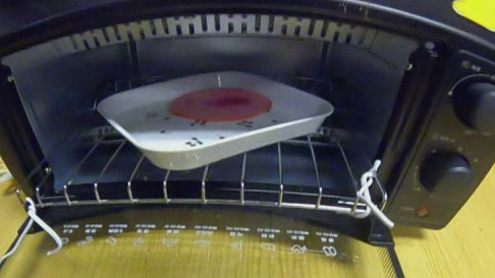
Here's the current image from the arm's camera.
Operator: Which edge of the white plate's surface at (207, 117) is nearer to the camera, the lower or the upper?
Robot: the lower edge
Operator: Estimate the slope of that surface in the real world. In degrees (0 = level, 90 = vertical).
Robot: 5 degrees
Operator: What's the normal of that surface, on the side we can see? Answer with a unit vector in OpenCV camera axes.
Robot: [0.08, -0.85, -0.52]
